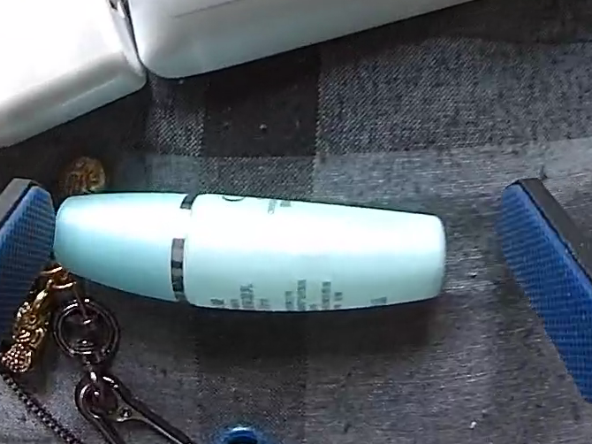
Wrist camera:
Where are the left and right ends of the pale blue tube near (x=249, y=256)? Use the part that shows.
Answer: (x=54, y=226) and (x=445, y=266)
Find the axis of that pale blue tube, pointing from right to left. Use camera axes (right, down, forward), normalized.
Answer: (-1.00, -0.08, 0.00)
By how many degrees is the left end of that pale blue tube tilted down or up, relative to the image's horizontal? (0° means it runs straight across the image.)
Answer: Up by 6°.
